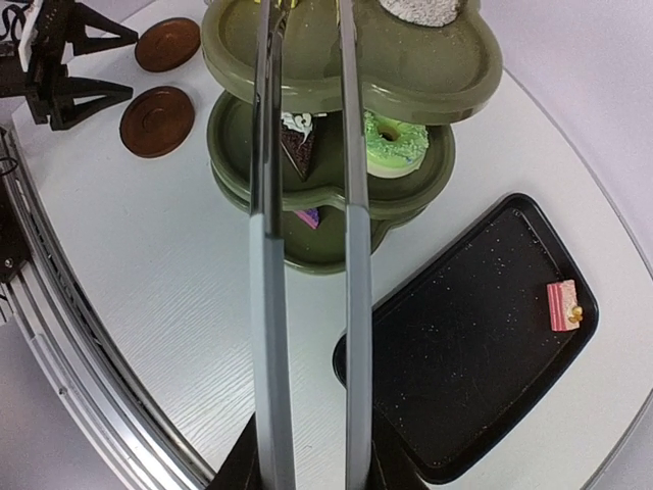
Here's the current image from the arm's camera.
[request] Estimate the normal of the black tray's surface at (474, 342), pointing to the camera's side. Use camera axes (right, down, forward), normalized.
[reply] x=0.06, y=-0.17, z=-0.98
